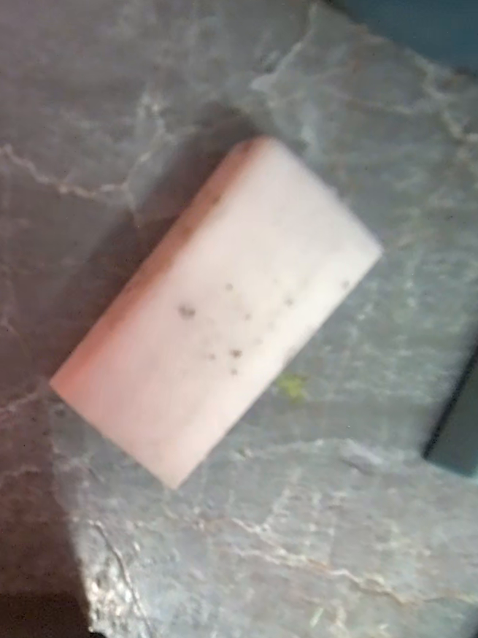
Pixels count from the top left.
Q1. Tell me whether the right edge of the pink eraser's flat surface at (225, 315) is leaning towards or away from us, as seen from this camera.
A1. away from us

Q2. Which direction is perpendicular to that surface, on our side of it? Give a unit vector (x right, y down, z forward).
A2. x=0.53, y=0.14, z=-0.83

